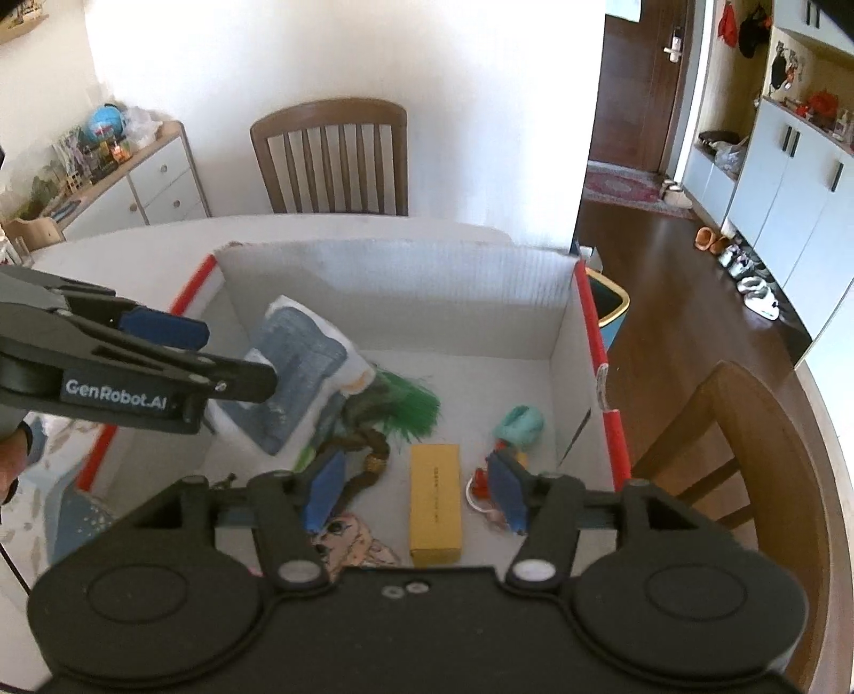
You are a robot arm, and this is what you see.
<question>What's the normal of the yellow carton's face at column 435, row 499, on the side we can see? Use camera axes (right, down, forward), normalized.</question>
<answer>(-0.03, -0.67, -0.74)</answer>
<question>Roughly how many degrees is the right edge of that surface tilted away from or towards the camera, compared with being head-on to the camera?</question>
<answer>Towards by 1 deg.</answer>
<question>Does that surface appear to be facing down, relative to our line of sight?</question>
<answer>No.</answer>
